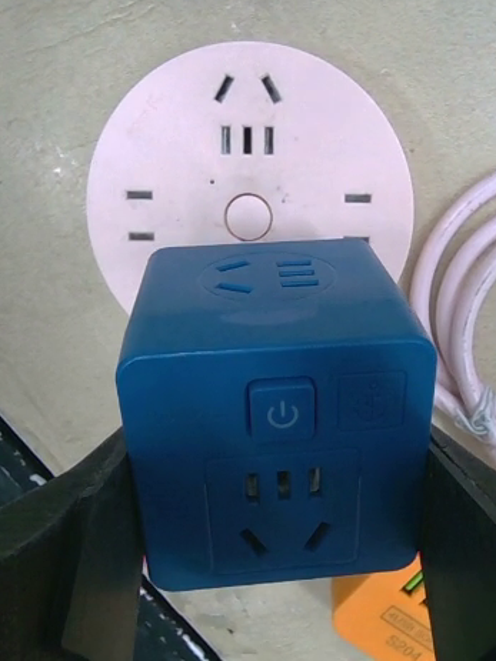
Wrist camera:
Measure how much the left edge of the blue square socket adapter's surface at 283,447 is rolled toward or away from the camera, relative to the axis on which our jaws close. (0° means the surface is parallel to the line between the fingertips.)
5° toward the camera
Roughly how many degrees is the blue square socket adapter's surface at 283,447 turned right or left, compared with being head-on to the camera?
5° right
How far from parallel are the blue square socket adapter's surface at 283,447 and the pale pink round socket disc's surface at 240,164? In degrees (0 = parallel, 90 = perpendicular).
9°
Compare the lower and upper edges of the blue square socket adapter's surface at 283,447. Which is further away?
The lower edge
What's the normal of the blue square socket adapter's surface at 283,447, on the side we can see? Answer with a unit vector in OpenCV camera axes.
x=0.01, y=0.37, z=-0.93
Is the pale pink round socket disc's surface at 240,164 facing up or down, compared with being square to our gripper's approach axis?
Up
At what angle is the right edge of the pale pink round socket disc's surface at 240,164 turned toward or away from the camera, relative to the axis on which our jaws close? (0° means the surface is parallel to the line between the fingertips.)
3° toward the camera
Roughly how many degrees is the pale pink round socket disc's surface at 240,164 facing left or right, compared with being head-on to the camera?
7° left
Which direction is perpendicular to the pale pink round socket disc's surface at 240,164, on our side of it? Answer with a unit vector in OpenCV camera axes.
x=-0.11, y=0.29, z=-0.95
